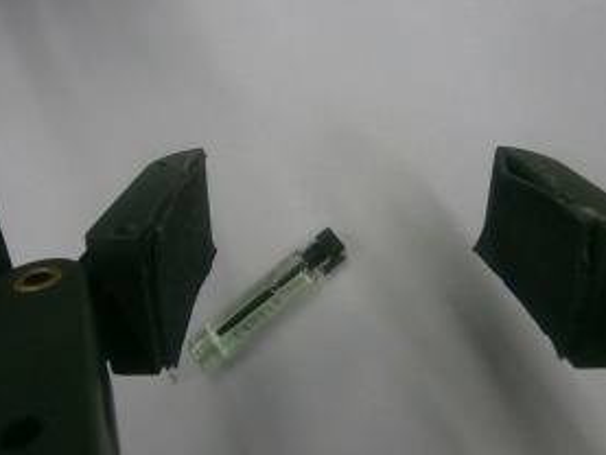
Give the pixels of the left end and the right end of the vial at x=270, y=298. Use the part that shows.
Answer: x=196, y=361 and x=338, y=239
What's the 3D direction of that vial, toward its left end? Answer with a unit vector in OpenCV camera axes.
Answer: x=-0.76, y=0.65, z=0.05
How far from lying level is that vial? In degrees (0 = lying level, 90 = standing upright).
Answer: 1°
